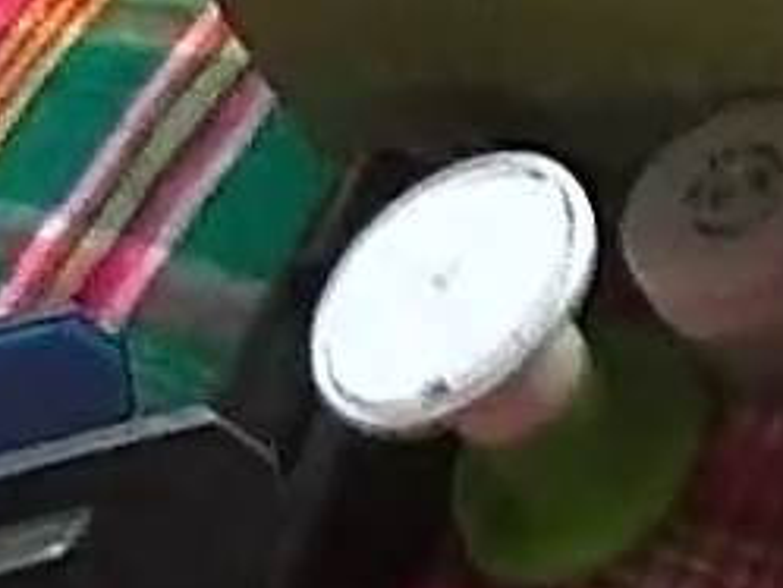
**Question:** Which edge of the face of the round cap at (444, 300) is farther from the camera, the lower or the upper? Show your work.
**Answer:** Normal (right, down, forward): x=-0.53, y=-0.64, z=-0.55
Result: Upper

